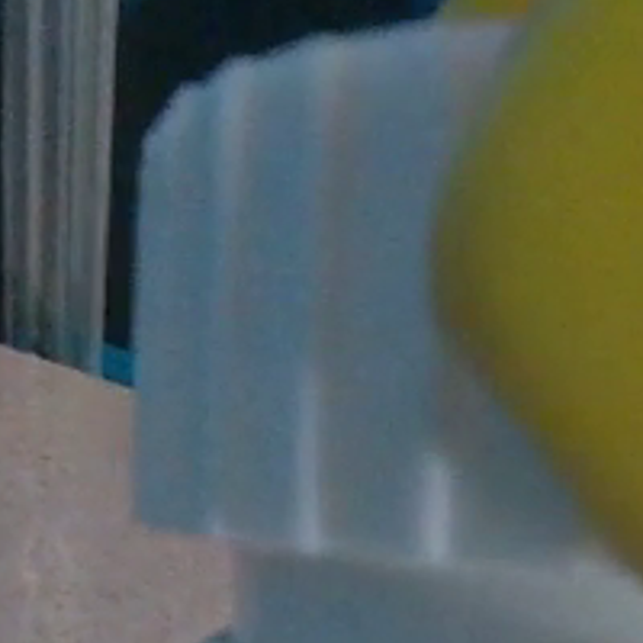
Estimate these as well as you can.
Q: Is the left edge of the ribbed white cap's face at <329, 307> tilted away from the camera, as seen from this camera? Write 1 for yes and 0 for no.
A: 1
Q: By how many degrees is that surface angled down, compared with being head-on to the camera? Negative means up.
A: -3
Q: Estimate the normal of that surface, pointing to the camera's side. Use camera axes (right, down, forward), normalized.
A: x=-0.67, y=-0.03, z=-0.74
